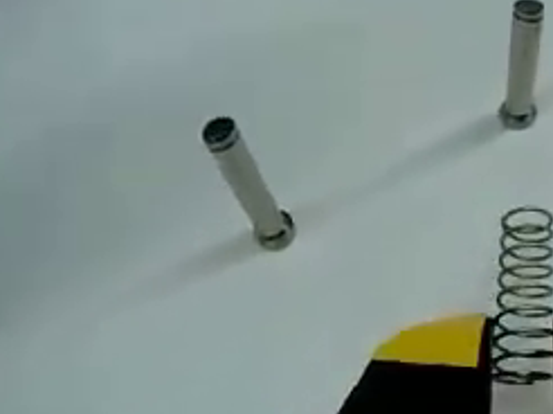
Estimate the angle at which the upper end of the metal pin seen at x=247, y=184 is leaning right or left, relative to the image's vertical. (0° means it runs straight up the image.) Left by 30°.
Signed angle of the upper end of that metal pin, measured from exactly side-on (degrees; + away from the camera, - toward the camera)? -48
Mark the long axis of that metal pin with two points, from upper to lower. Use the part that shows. x=213, y=119 and x=285, y=246
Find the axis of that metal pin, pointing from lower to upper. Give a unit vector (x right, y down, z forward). [-0.32, -0.56, -0.77]
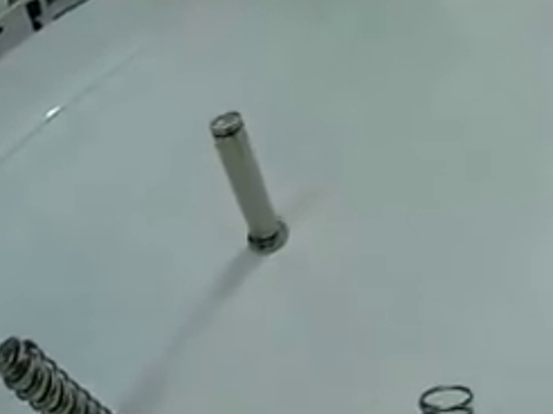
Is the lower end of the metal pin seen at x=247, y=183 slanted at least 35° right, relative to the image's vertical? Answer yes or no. No.
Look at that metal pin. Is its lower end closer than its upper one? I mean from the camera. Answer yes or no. No.
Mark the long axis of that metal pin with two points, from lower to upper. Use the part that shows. x=274, y=250 and x=222, y=114
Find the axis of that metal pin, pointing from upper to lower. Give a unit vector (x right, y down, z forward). [0.27, 0.72, 0.64]
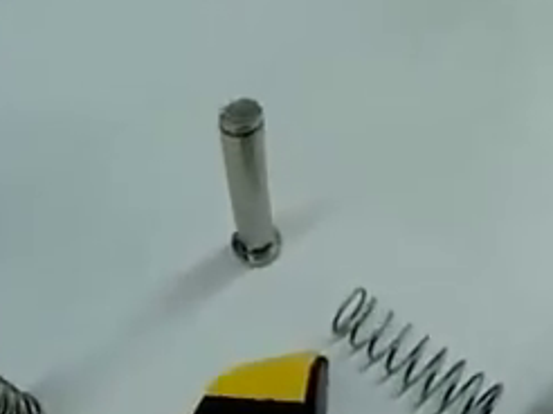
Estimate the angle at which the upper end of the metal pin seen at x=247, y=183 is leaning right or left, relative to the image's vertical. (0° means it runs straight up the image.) Left by 8°.
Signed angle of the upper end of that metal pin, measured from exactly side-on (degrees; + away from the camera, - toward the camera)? -51
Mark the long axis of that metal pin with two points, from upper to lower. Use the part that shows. x=238, y=100 and x=261, y=266
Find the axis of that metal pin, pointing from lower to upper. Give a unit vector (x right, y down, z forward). [-0.05, -0.61, -0.79]
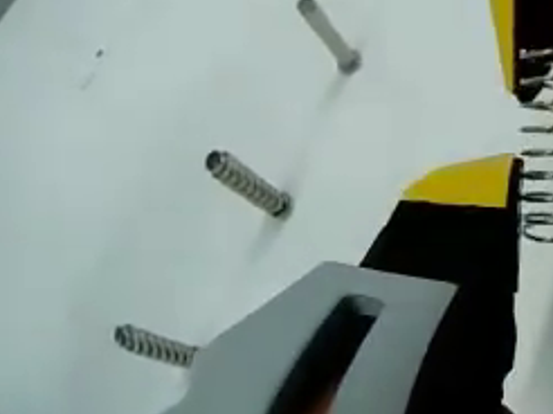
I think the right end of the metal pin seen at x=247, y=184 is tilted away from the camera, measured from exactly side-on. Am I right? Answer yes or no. Yes.
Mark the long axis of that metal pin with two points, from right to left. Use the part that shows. x=289, y=211 and x=208, y=155
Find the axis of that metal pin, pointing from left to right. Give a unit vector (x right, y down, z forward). [0.59, 0.34, 0.73]
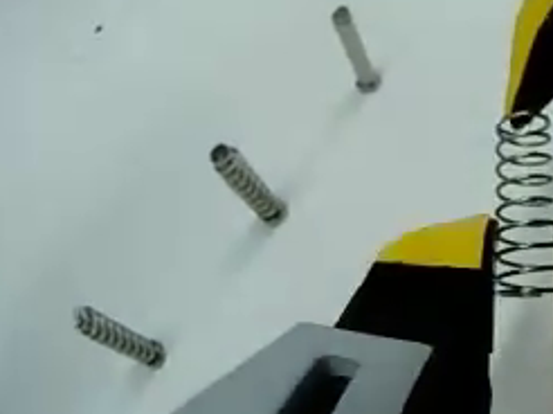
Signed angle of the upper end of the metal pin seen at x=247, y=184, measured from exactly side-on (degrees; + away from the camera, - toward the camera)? -46
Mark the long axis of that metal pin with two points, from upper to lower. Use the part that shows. x=215, y=146 and x=280, y=220
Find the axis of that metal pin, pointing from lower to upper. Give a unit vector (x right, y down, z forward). [-0.44, -0.47, -0.76]
